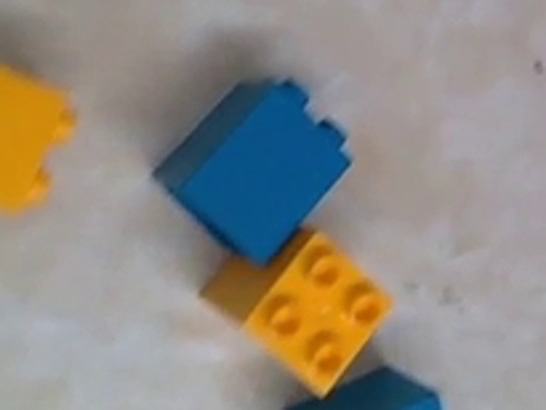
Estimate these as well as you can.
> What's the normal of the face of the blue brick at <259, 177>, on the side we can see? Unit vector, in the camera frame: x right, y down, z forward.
x=0.33, y=0.11, z=-0.94
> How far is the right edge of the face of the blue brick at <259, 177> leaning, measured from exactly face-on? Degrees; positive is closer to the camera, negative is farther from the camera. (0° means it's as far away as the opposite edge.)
-19
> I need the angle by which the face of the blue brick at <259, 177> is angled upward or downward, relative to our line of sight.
Down by 5 degrees.
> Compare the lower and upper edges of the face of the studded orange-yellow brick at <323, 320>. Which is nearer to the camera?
Upper.
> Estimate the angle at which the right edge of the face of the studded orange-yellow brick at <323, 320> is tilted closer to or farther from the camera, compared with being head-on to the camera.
Farther by 23 degrees.
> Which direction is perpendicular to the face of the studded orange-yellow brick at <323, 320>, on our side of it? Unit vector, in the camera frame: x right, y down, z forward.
x=0.34, y=0.11, z=-0.94
